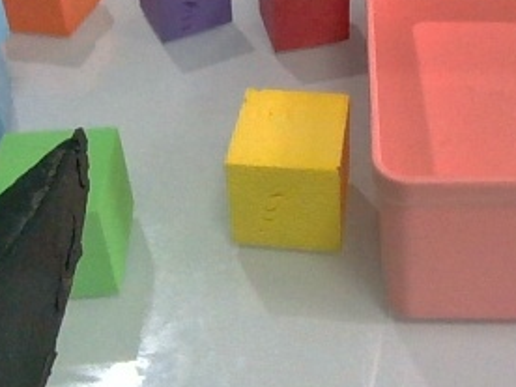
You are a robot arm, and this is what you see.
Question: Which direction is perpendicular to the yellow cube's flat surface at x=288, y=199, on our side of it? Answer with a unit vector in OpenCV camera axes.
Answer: x=-0.19, y=0.71, z=-0.68

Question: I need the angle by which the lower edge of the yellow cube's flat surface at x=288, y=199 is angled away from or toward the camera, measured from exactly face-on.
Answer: Away by 46 deg.

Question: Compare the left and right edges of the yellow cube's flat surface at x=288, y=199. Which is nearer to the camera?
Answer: Right.

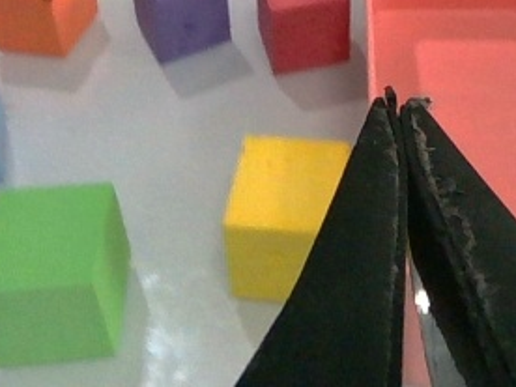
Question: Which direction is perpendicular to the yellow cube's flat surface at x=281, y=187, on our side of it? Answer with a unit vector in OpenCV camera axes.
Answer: x=-0.07, y=-0.64, z=-0.76

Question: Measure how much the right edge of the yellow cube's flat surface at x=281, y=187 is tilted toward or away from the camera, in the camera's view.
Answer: Toward by 4 deg.

